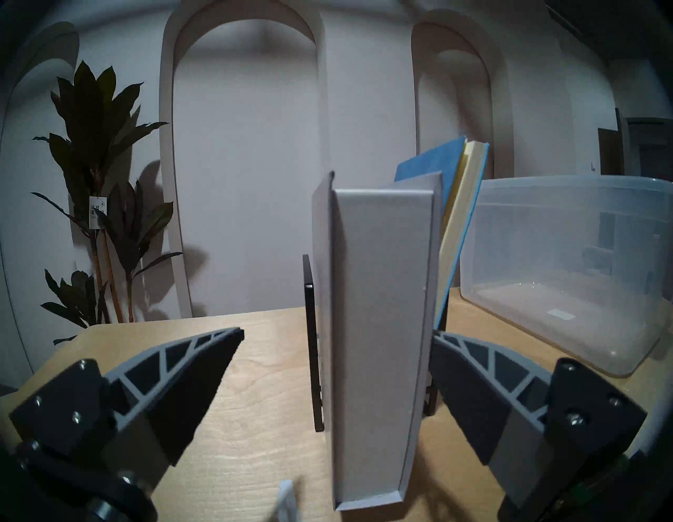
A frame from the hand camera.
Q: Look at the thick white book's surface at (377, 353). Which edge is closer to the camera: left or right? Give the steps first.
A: Normal (right, down, forward): (0.13, 0.18, -0.97)
Result: Left
